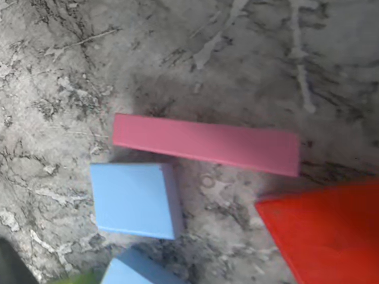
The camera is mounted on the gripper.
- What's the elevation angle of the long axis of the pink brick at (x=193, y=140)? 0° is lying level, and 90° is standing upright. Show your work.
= Ends: right (x=299, y=158); left (x=113, y=127)
Axis, left to right (right, down, forward): (0.98, 0.13, -0.14)
Up: (-0.11, -0.04, -0.99)
Result: 1°
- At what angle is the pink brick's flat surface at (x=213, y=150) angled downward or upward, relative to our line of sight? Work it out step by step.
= Normal (right, down, forward): (-0.13, -0.01, -0.99)
Result: 0°
